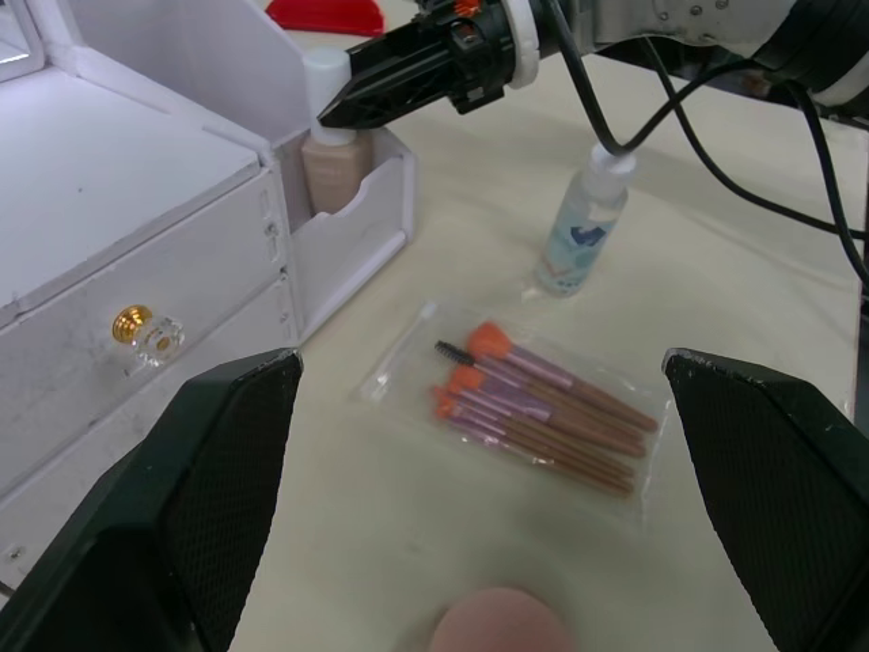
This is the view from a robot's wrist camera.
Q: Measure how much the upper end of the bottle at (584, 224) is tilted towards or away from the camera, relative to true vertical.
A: 4 deg away.
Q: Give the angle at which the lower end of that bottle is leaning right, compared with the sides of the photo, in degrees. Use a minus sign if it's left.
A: -25
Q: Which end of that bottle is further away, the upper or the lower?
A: Lower.
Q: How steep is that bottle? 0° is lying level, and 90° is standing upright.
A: 82 deg.
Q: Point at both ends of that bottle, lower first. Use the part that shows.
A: (551, 293) and (619, 150)
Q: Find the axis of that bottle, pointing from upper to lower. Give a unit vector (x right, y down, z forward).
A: x=-0.21, y=0.70, z=0.69
